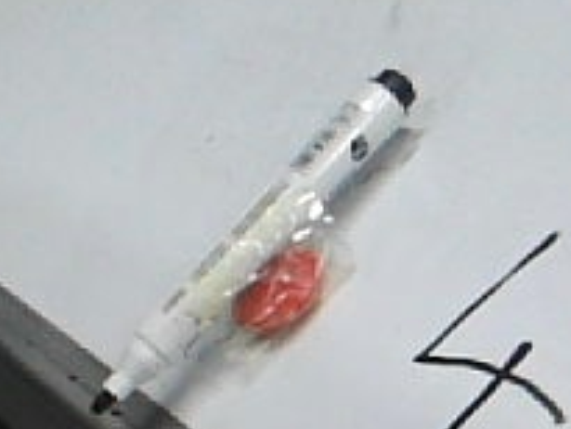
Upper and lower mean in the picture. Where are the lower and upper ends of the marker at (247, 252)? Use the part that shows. (97, 415) and (406, 78)
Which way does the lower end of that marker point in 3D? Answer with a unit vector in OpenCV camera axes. x=-0.67, y=0.72, z=-0.20
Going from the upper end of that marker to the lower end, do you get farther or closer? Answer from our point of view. Closer
